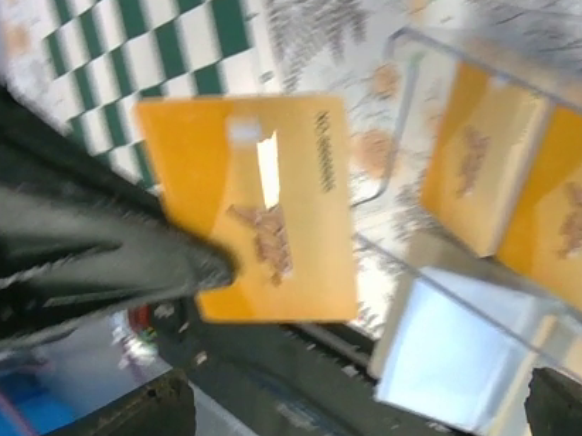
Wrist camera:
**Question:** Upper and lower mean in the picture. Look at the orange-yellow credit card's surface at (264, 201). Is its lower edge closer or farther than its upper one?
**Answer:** Farther

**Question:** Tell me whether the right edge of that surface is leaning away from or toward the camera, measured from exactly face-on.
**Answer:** Toward

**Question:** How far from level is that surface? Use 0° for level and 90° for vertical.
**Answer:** 33°

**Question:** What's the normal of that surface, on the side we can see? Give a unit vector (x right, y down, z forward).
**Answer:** x=-0.29, y=0.53, z=-0.80

